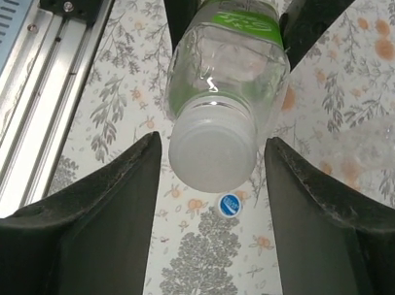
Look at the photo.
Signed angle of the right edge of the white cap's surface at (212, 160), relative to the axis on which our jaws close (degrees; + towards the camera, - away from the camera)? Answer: -1
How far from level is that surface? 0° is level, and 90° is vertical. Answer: 46°
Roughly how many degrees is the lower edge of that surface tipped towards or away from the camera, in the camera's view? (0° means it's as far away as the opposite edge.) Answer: away by 34°
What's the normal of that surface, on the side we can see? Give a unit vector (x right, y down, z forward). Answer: (-0.02, 0.52, -0.85)
